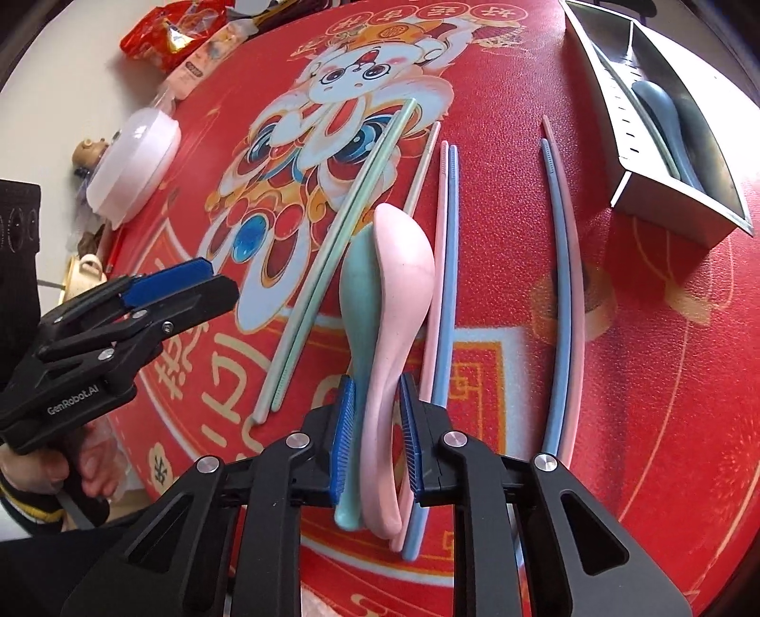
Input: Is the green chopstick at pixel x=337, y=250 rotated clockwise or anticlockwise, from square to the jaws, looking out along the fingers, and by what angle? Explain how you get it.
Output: Ends: upper x=412, y=98; lower x=274, y=410
Axis, lower to upper (right, down, forward): [0.36, -0.92, 0.12]
Fingers: [-0.02, -0.23, 0.97]
Result: 23° clockwise
